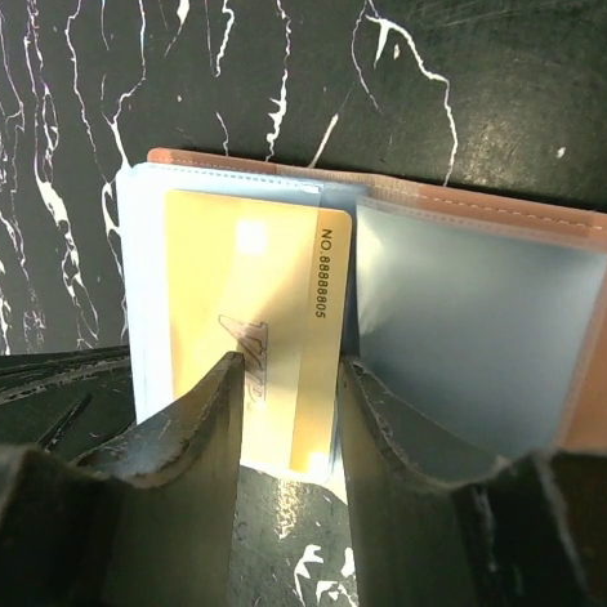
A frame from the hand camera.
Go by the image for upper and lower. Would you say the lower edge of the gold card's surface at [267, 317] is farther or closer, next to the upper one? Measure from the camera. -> Farther
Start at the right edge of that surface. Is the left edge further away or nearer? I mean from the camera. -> Further away
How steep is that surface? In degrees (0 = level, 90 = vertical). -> 12°
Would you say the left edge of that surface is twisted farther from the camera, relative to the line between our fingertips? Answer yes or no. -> Yes
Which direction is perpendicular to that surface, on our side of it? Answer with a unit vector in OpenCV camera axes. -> x=-0.42, y=0.35, z=-0.84
